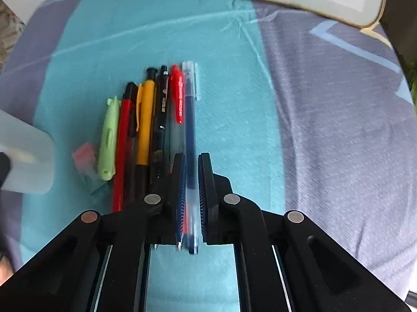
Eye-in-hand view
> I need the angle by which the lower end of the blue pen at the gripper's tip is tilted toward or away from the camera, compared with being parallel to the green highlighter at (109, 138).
4° away from the camera.
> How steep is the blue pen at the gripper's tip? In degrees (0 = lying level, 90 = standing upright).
2°.
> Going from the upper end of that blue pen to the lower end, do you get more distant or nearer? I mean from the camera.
Nearer.
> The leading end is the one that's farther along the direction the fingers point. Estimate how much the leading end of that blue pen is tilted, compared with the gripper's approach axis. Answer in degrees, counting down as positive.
-50
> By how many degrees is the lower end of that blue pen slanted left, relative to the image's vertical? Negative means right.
-2
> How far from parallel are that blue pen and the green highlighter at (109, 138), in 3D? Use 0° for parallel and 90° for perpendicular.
5°.
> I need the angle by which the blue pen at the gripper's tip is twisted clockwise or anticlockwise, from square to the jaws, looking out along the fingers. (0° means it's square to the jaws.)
2° anticlockwise.
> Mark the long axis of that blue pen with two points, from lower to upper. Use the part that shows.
(194, 254) and (188, 61)
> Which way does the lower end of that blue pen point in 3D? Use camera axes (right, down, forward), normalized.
(0.05, 0.98, -0.20)
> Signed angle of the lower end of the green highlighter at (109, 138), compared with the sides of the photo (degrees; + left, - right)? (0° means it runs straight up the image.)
7
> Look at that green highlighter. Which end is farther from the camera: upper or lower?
The upper end.
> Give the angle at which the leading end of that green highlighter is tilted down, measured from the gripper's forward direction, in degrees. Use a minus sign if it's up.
-45
